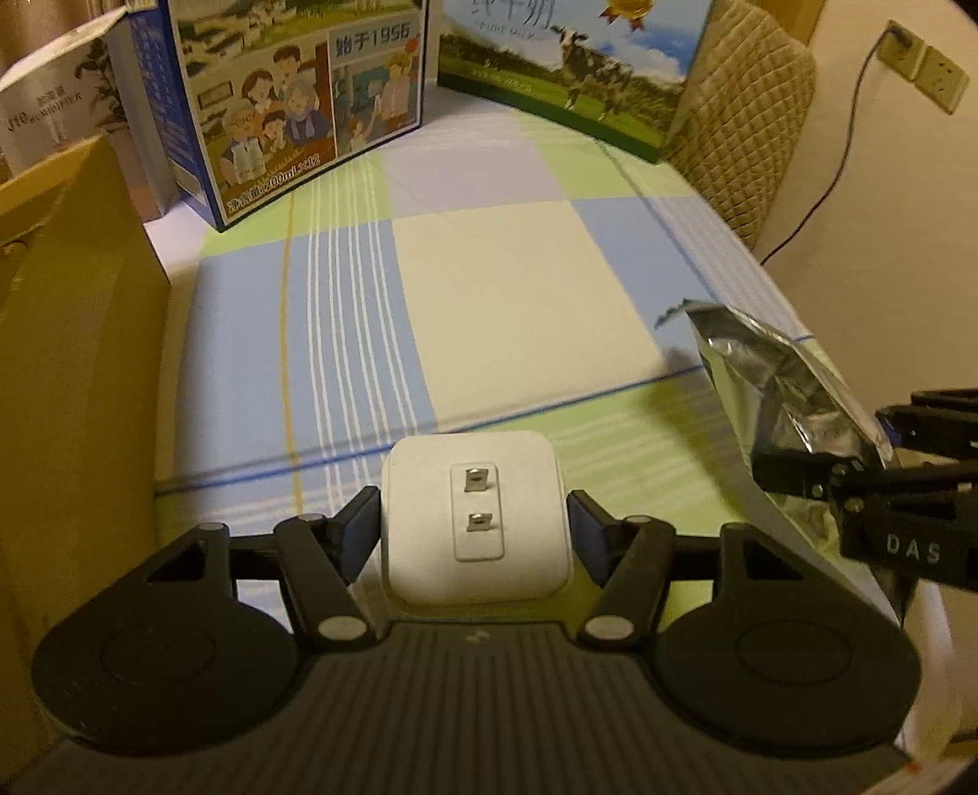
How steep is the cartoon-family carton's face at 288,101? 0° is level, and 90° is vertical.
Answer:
90°
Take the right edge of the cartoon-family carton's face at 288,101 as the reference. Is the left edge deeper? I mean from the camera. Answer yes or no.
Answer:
No
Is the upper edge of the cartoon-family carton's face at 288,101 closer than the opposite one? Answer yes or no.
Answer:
Yes
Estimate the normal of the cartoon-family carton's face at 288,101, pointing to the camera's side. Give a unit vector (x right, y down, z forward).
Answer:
[0.77, 0.59, -0.24]
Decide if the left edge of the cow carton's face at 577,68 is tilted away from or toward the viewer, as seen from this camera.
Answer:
Away
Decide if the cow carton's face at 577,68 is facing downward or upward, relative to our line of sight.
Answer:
Down
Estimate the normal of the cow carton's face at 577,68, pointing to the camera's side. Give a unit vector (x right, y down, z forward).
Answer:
[-0.52, 0.70, -0.49]
